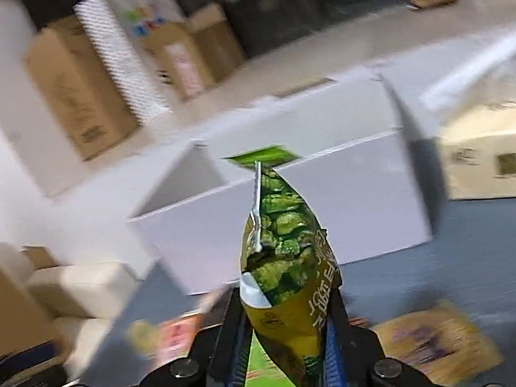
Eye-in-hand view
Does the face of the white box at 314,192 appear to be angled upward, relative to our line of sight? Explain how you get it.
Normal (right, down, forward): (-0.21, 0.56, -0.81)
Result: no

